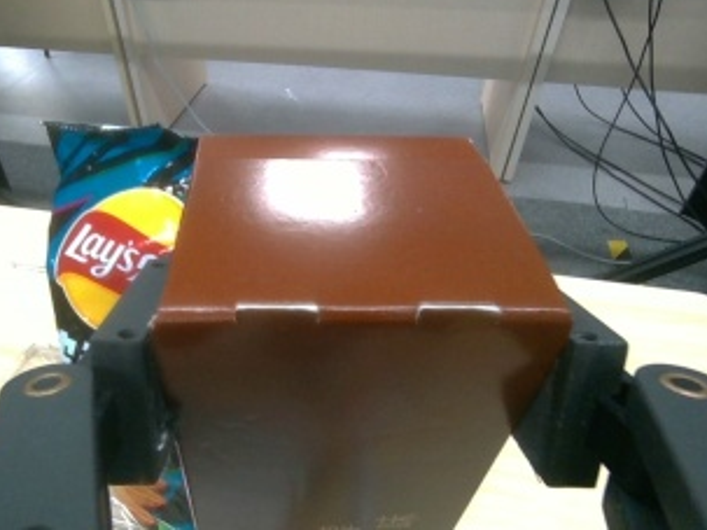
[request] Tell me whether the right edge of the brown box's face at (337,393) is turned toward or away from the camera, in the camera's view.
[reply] away
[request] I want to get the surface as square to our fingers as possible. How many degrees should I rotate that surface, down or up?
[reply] turn it 22 degrees up
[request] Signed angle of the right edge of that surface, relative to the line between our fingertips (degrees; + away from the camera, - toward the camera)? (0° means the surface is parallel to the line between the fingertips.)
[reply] 1
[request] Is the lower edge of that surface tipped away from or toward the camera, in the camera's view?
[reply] away
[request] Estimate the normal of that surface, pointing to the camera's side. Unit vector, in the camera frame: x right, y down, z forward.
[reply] (0.12, 0.66, -0.74)
